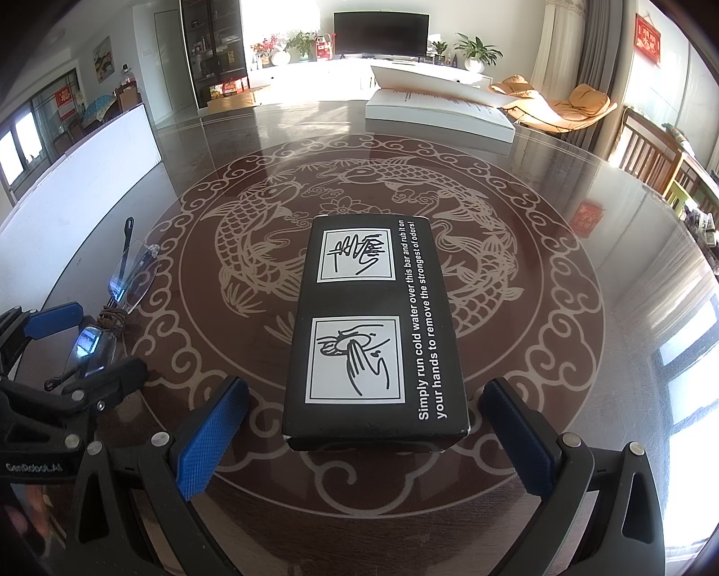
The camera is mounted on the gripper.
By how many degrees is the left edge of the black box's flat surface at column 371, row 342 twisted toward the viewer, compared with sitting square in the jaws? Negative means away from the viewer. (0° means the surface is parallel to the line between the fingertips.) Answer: -1
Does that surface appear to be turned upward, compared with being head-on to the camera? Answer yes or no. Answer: Yes.
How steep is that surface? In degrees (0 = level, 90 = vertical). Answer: 1 degree.
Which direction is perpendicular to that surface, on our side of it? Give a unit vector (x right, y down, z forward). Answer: x=-0.02, y=-0.61, z=-0.79
